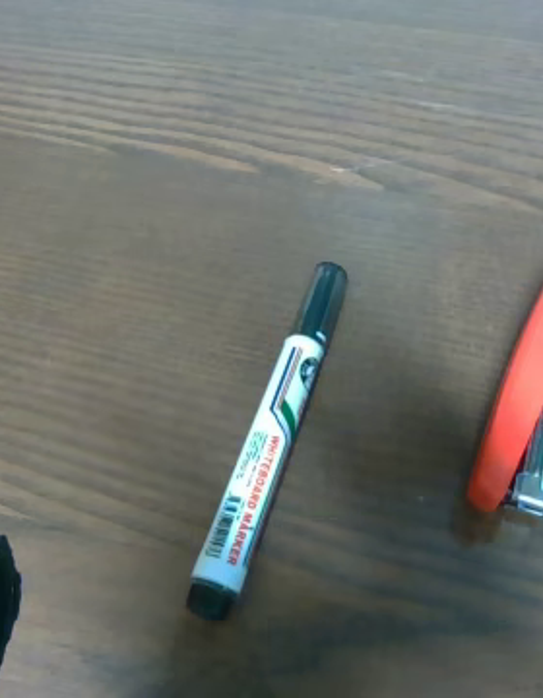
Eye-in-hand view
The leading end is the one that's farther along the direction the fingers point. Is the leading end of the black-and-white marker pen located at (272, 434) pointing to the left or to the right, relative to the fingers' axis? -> Right.
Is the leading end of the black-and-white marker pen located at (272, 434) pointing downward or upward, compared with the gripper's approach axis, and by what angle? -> Up by 30 degrees.
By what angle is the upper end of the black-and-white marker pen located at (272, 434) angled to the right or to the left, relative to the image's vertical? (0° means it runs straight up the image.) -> Right by 20 degrees.
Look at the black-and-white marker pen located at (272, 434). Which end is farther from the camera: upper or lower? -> Upper.
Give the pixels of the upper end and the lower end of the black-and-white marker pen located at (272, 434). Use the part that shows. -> (336, 264) and (204, 618)
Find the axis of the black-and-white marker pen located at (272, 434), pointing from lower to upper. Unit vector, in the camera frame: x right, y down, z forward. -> (0.32, -0.79, 0.52)
